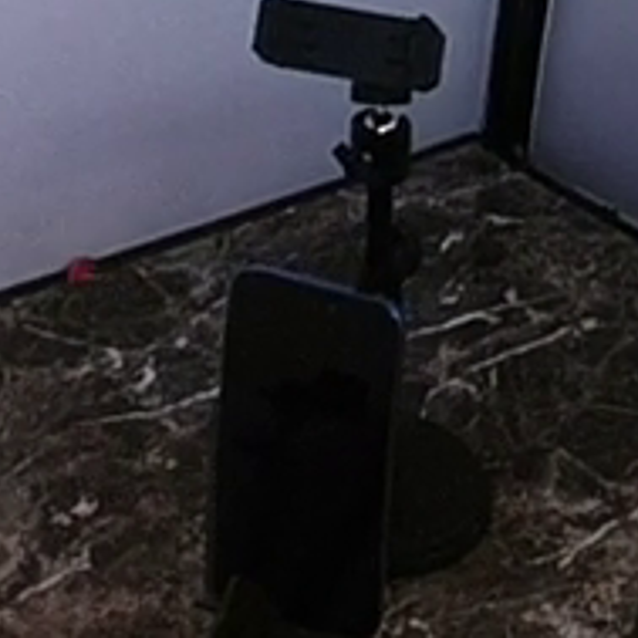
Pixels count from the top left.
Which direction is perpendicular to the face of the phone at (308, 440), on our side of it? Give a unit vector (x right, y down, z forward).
x=-0.31, y=0.20, z=-0.93

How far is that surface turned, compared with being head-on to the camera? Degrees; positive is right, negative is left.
-20

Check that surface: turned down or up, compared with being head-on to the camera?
down

